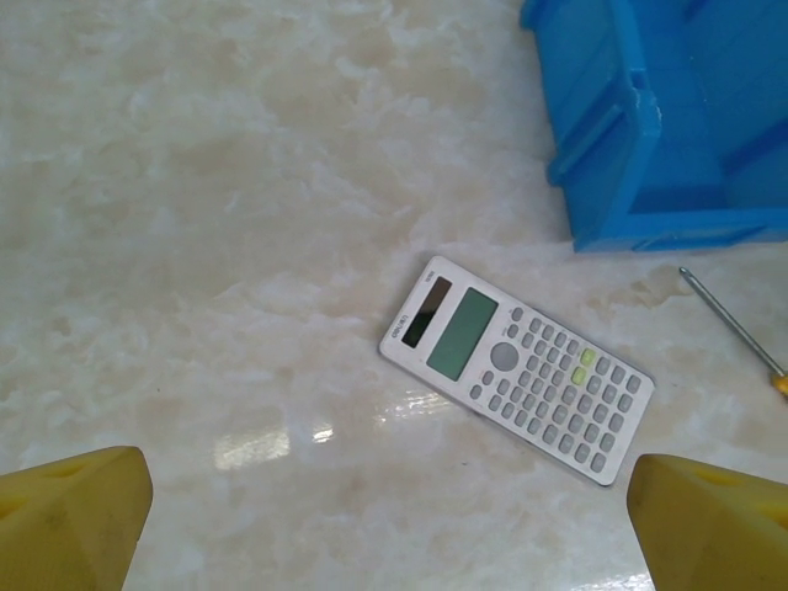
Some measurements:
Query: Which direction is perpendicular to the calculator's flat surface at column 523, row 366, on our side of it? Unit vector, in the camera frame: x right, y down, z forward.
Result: x=0.08, y=-0.24, z=-0.97
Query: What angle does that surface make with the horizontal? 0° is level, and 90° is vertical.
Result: 1 deg
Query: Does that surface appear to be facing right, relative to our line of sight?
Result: Yes
